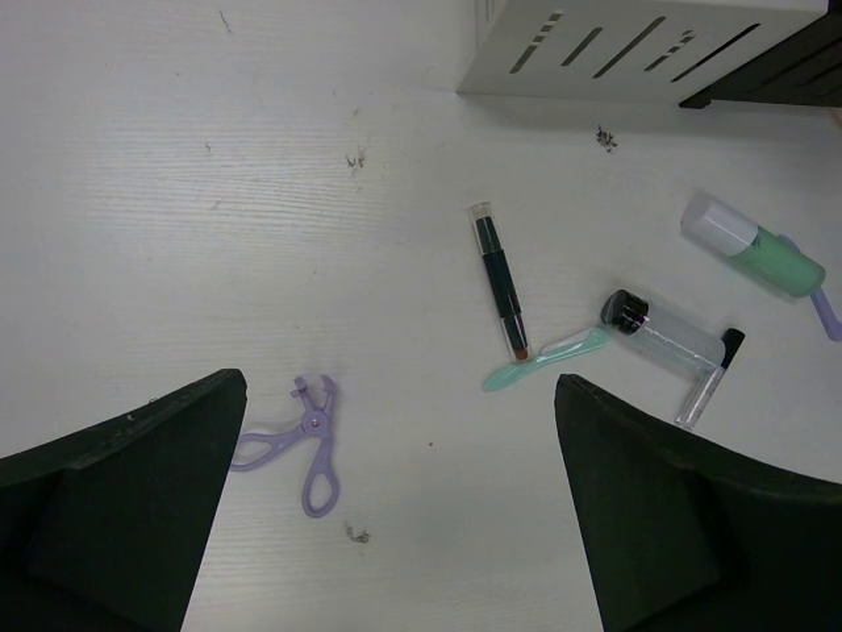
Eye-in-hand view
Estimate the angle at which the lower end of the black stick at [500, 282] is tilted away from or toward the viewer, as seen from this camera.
Away by 1 deg.
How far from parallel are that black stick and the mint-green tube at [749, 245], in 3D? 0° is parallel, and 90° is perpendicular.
44 deg.
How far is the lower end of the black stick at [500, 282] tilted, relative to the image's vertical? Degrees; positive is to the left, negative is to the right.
-17
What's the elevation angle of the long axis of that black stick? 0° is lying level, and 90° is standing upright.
0 deg.
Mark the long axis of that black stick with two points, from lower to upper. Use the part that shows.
[524, 360] and [477, 204]
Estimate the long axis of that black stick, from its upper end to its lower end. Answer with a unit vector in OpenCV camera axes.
[0.29, 0.96, 0.03]
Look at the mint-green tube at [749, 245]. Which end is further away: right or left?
Right.
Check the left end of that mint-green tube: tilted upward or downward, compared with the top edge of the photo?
Up.
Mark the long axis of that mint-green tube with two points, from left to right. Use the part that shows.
[687, 205] and [818, 289]
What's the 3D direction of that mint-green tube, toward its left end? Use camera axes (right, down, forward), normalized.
[-0.87, -0.48, -0.12]
